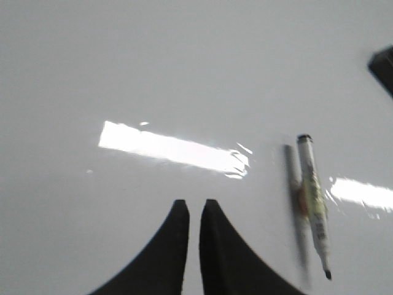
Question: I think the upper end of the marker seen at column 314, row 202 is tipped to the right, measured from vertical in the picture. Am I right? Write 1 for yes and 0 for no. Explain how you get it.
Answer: Ends: upper column 303, row 134; lower column 327, row 279
Result: 0

